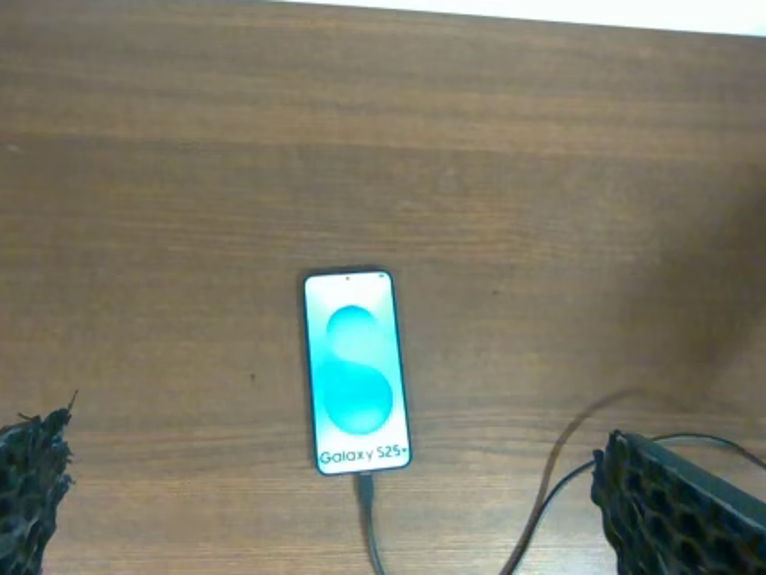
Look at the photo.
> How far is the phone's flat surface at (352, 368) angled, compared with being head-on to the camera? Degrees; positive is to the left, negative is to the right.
-8
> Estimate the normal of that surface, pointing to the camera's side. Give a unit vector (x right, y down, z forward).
(0.19, -0.20, -0.96)
